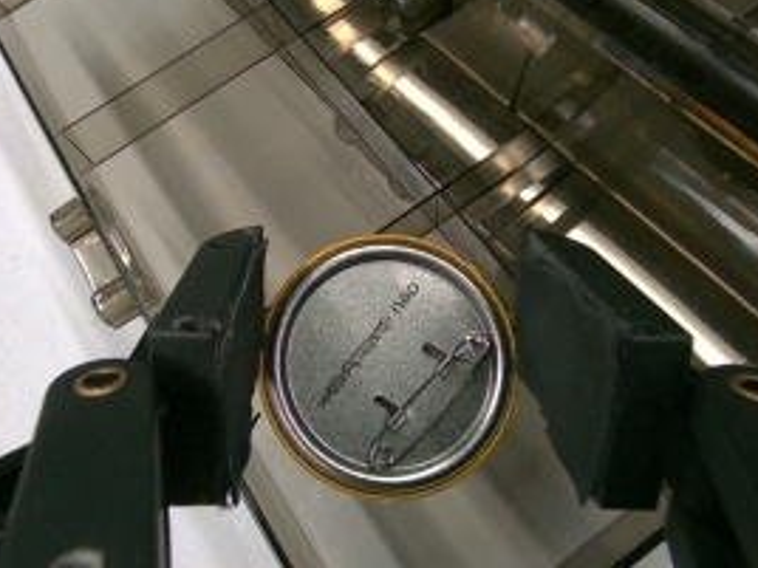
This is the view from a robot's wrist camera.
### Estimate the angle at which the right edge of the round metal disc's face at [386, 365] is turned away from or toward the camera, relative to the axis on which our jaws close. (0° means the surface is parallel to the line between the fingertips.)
Toward by 3 deg

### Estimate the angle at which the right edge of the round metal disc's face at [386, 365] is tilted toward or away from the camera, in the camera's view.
Away by 3 deg

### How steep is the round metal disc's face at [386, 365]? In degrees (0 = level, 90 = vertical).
9 deg

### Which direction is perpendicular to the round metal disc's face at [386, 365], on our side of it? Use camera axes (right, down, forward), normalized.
x=0.04, y=-0.22, z=-0.97

